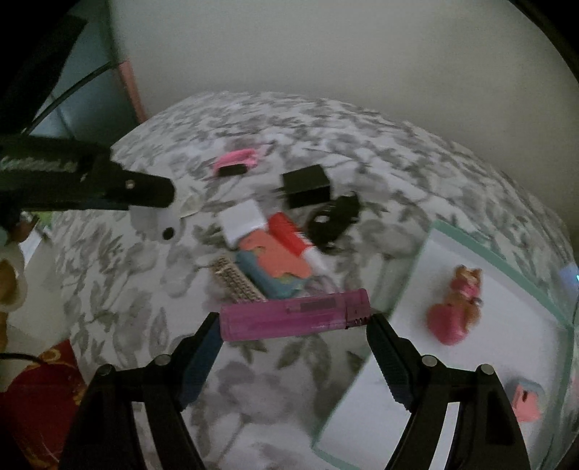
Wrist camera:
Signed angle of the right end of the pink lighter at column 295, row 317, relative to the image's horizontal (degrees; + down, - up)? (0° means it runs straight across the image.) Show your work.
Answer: Ends: right column 371, row 305; left column 219, row 323
Result: -7
